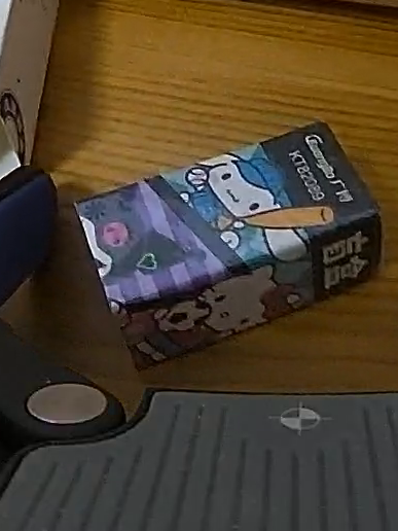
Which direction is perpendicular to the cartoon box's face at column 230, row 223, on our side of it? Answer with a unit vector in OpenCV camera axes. x=-0.10, y=-0.44, z=-0.89
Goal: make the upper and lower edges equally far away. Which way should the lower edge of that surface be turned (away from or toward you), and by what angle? turn it 29° away from me
